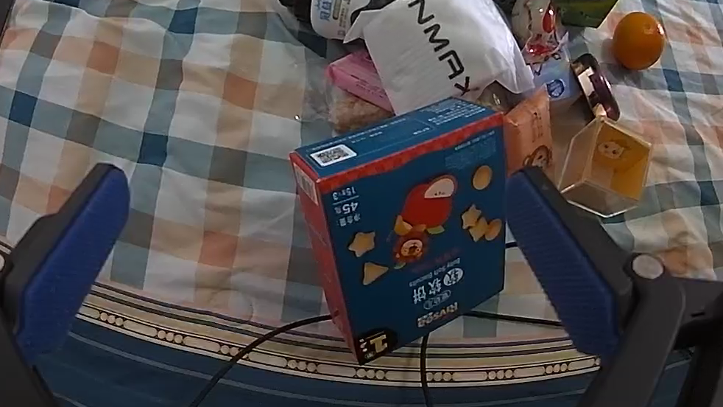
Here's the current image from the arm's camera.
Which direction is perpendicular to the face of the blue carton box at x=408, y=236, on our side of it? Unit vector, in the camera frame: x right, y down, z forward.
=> [0.37, 0.43, -0.82]
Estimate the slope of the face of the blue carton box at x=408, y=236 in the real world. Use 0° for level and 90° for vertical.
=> 42°
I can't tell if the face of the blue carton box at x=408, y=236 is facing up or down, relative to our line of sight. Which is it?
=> down
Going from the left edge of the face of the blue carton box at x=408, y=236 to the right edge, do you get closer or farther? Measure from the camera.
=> farther
